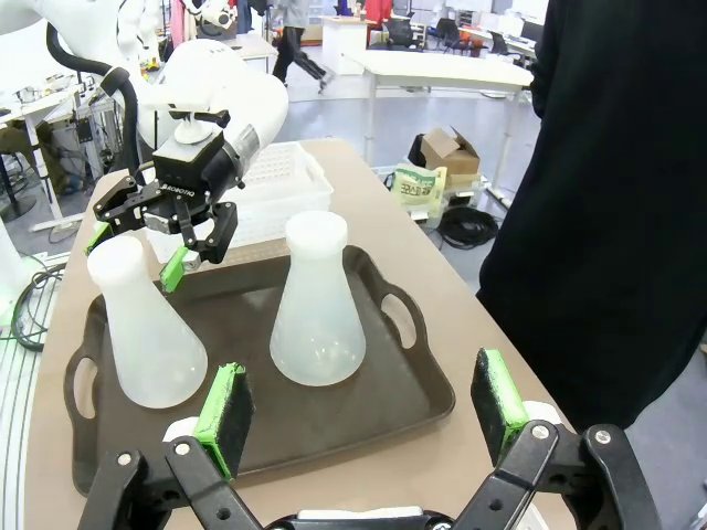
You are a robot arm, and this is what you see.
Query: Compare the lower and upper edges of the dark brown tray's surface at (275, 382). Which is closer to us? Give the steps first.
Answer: Normal (right, down, forward): x=0.05, y=-0.76, z=-0.65
Result: lower
